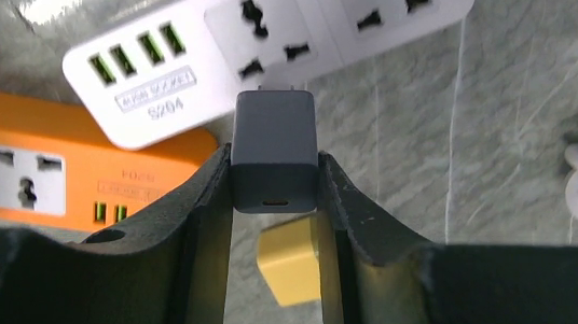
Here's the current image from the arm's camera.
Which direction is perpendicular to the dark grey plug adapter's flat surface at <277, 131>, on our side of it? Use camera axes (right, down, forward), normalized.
x=0.00, y=-0.59, z=-0.81
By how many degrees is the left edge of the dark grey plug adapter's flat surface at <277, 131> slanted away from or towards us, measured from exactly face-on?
away by 1°
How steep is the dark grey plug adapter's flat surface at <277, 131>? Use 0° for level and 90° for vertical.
70°
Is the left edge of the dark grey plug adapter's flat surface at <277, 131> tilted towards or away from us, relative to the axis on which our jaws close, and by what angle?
towards by 1°
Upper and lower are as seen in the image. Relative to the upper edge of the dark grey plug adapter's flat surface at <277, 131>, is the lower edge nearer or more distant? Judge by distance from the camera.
nearer
